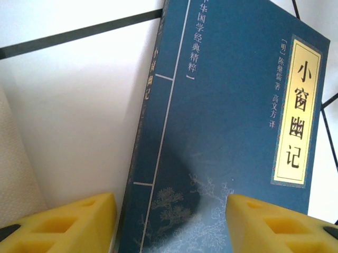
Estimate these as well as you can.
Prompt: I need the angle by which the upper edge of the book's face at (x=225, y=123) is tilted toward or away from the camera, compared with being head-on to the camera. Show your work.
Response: Normal (right, down, forward): (0.42, -0.01, -0.91)
Result: 1 degree away

